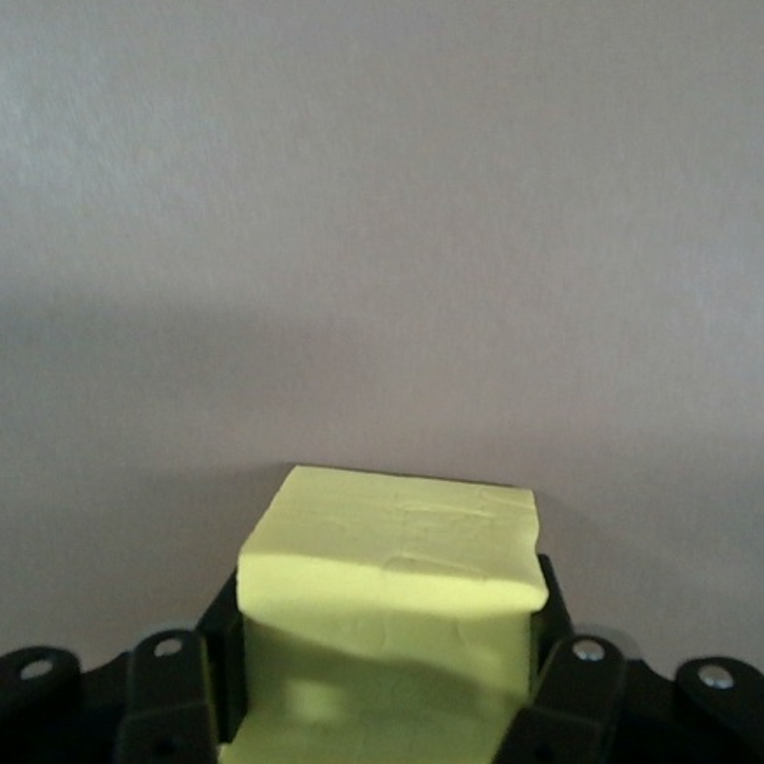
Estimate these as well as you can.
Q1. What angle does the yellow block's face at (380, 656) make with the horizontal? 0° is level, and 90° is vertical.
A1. 2°

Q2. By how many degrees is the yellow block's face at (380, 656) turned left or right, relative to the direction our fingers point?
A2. 1° left

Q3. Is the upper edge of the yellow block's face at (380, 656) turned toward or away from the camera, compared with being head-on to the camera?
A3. toward the camera

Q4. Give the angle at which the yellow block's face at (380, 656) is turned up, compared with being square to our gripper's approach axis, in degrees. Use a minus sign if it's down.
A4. 1

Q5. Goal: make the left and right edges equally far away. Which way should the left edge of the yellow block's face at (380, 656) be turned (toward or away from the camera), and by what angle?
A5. turn it 7° toward the camera

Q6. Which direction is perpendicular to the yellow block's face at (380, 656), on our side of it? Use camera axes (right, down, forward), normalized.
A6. x=-0.11, y=0.11, z=-0.99

